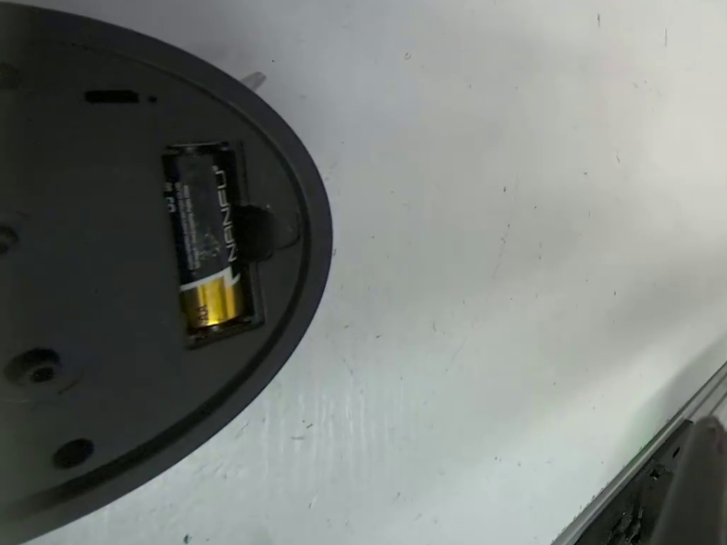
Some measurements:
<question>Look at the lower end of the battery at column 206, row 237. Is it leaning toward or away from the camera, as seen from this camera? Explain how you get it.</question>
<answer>Ends: lower column 220, row 330; upper column 192, row 144
Axis, upper to lower (right, down, forward): [0.13, 0.93, 0.35]
Result: Away.</answer>
